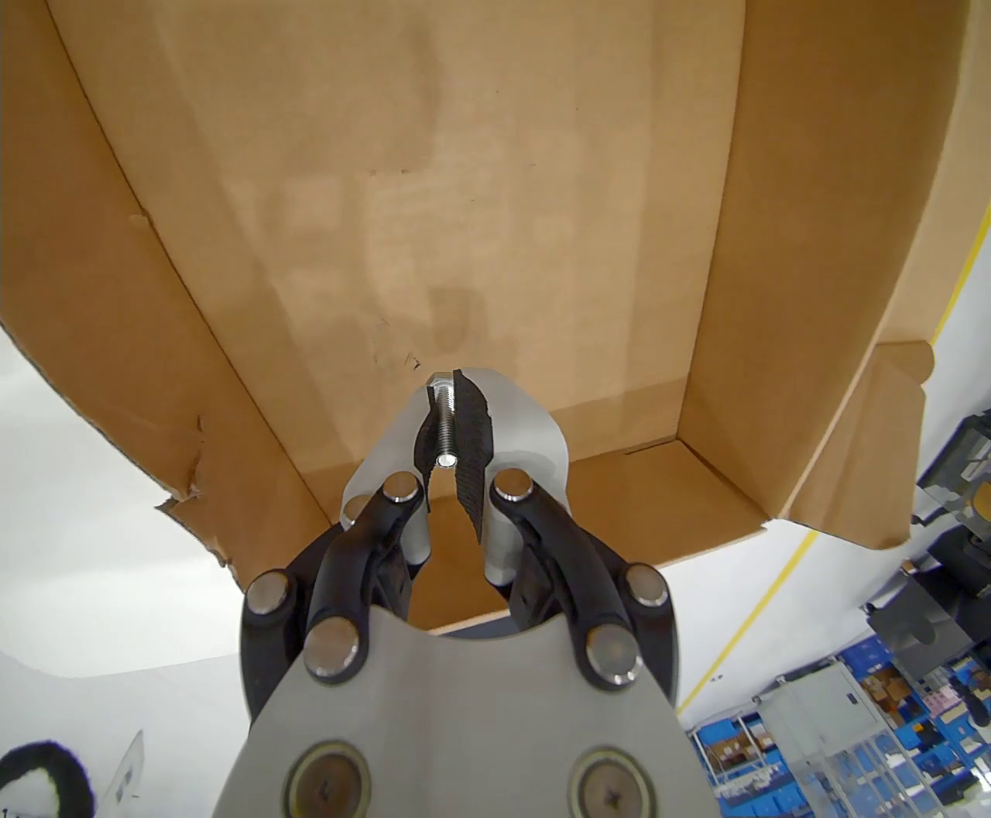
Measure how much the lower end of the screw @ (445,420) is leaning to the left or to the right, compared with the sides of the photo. right by 4 degrees
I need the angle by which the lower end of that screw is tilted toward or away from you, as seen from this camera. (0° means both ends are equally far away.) toward by 4 degrees
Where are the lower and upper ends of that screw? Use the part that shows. (449,468) and (442,372)
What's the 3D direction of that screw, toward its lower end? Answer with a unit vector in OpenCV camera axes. (0.08, 0.99, -0.09)
